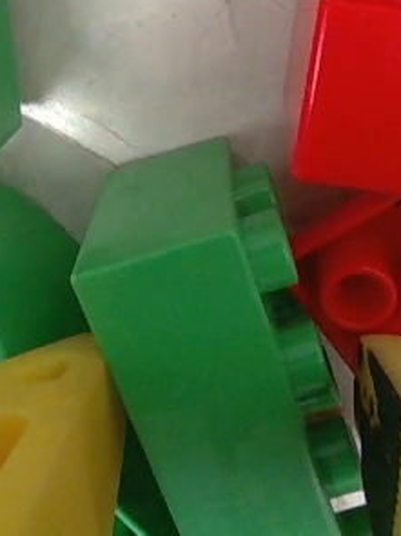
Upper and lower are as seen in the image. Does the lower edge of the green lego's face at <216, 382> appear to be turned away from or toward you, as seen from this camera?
Away

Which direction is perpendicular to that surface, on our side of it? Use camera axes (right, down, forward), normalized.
(-0.05, 0.48, -0.88)

